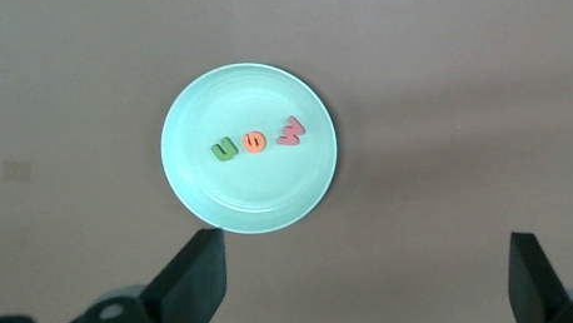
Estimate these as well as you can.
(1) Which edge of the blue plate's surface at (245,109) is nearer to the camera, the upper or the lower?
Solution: the upper edge
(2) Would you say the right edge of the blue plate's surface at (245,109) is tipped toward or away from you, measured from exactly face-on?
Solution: toward me
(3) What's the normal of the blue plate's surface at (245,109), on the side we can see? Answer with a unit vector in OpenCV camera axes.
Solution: (-0.19, 0.26, -0.95)
